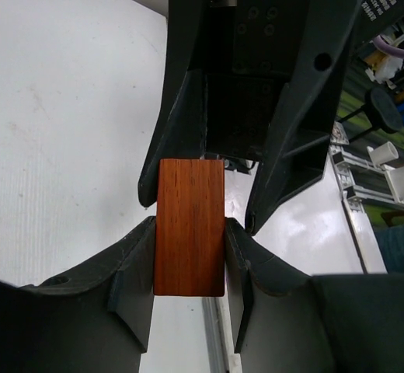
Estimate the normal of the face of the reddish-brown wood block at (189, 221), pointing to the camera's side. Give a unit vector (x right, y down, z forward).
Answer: [-0.03, -0.30, -0.95]
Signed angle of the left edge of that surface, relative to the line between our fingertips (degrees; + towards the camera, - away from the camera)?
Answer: -1
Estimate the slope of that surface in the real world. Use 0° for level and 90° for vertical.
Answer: 40 deg
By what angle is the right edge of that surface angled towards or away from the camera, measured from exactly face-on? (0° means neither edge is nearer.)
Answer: 4 deg towards
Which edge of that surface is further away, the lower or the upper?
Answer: Upper
